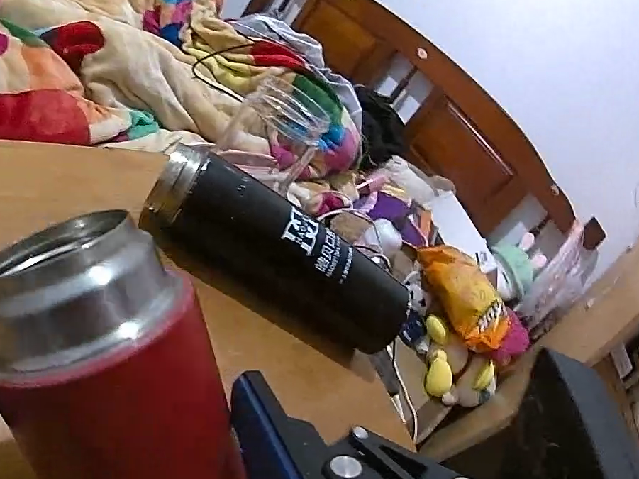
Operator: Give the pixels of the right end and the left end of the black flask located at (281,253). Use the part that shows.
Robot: (399,334) and (157,177)
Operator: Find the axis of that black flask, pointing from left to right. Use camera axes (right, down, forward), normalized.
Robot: (0.77, 0.51, 0.38)
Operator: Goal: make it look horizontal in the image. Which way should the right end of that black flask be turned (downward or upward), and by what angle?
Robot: turn it up by 33°
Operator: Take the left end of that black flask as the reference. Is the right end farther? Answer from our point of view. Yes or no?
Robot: yes
